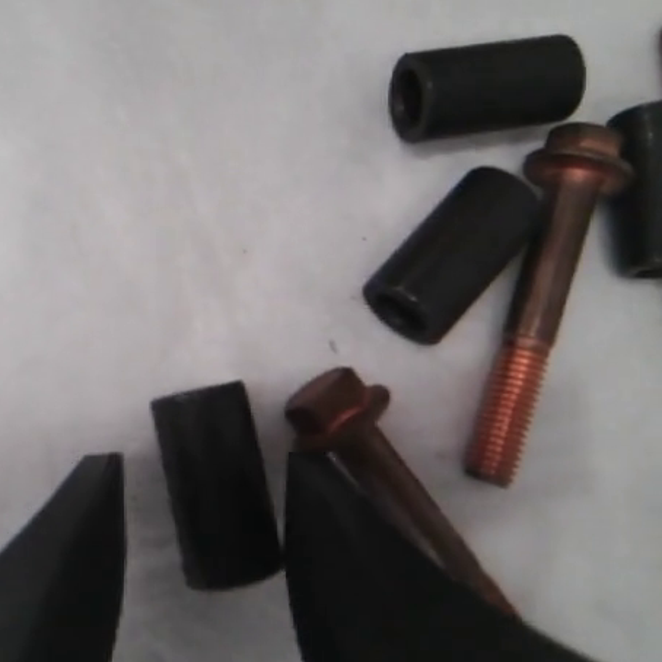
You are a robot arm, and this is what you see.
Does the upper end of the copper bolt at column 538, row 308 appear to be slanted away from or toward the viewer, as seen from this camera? Away from the viewer.
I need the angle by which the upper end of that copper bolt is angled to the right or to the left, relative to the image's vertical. 17 deg to the right.
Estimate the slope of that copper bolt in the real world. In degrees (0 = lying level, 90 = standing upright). 5 deg.
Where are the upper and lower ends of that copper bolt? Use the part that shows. column 593, row 124 and column 486, row 481
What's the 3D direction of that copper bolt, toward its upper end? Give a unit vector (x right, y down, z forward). (0.29, -0.95, 0.08)
